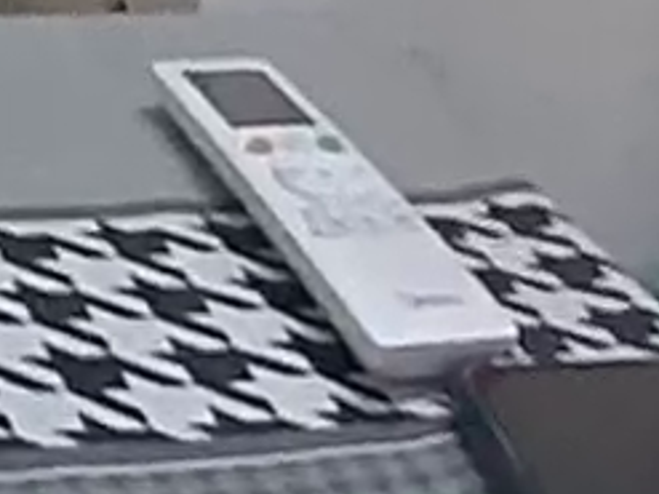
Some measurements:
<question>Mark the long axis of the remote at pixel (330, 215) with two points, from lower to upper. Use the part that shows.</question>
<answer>(476, 394) and (175, 43)</answer>
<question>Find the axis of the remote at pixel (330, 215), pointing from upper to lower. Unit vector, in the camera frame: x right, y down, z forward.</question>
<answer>x=0.43, y=0.47, z=-0.77</answer>
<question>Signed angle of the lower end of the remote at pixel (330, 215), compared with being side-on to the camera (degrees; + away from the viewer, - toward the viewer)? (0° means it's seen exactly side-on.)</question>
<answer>-52</answer>
